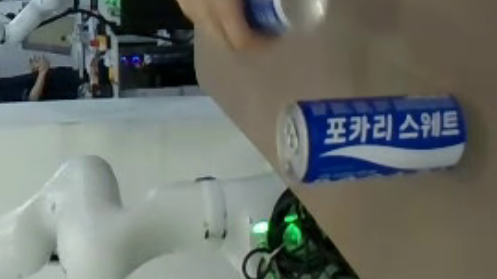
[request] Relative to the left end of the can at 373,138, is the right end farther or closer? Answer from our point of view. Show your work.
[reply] Ends: right 466,128; left 279,147
Axis, left to right (right, down, forward): [0.95, -0.08, 0.30]
Result: Farther
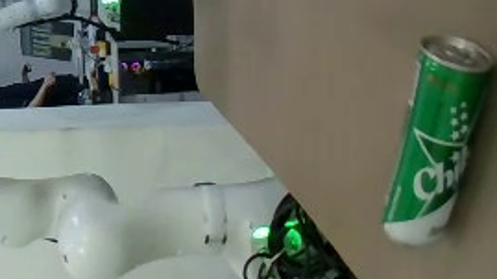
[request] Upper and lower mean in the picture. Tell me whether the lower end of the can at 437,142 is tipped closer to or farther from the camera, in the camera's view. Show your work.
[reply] Ends: lower 405,244; upper 461,38
Axis, upper to lower (right, down, forward): [-0.16, 0.89, 0.42]
Result: Farther
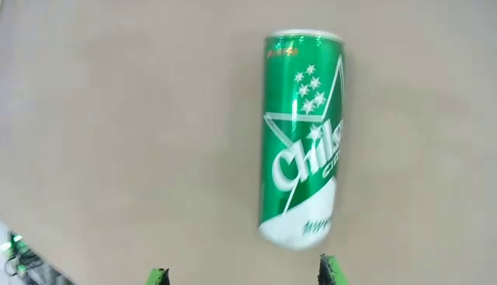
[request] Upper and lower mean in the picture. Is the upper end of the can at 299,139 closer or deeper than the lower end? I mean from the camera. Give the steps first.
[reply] Ends: upper 298,29; lower 295,249
Axis, lower to upper (right, down, forward): [-0.03, -0.99, -0.17]
Result: Closer
